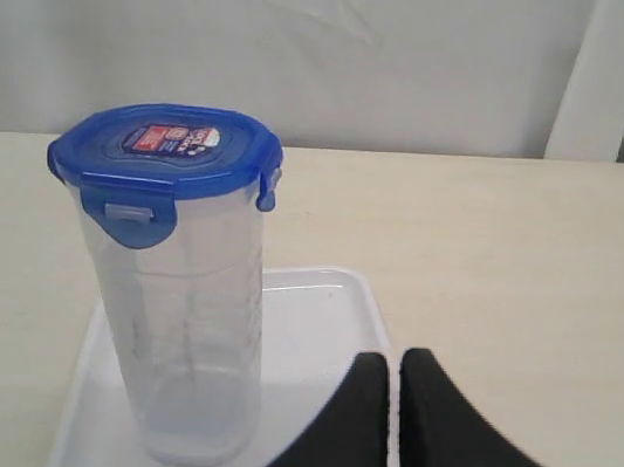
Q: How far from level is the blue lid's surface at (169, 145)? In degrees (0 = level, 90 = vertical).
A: 1 degree
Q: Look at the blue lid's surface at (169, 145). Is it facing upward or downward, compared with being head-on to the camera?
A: Up
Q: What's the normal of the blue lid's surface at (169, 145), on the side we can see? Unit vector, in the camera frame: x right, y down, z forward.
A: [0.03, -0.86, -0.51]
